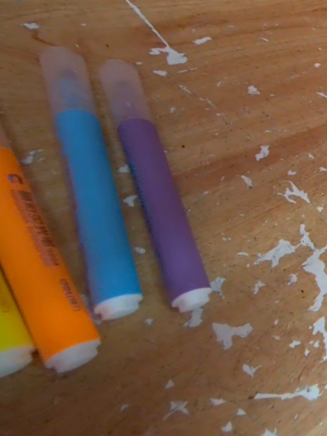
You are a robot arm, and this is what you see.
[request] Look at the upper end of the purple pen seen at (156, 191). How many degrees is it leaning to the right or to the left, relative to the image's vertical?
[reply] 18° to the left
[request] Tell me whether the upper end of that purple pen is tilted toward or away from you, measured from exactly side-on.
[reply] Away from me
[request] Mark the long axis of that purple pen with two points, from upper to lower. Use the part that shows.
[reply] (114, 59) and (194, 309)
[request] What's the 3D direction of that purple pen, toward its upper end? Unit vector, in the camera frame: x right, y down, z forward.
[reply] (-0.24, -0.88, 0.40)
